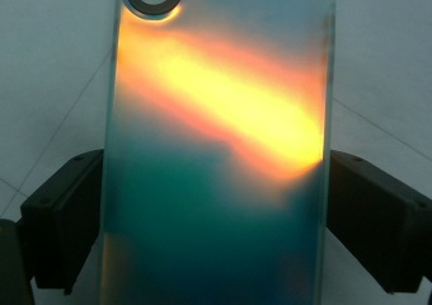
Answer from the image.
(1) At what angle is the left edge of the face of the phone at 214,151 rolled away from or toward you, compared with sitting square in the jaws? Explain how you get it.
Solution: Normal (right, down, forward): (0.08, -0.05, -1.00)
Line between the fingertips: (0.99, 0.01, 0.11)
Result: 2° away
